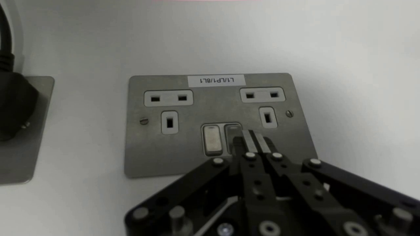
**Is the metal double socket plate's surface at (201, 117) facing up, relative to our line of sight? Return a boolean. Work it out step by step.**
Normal (right, down, forward): [0.11, -0.44, -0.89]
Result: True

